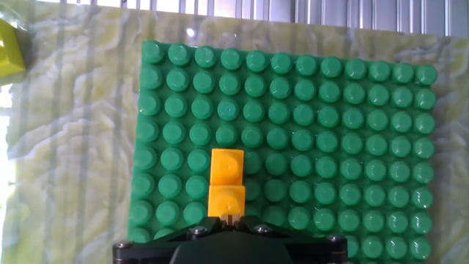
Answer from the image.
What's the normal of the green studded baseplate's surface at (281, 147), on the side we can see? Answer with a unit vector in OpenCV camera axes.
x=0.11, y=-0.02, z=-0.99
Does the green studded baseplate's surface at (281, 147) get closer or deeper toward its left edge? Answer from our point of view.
closer
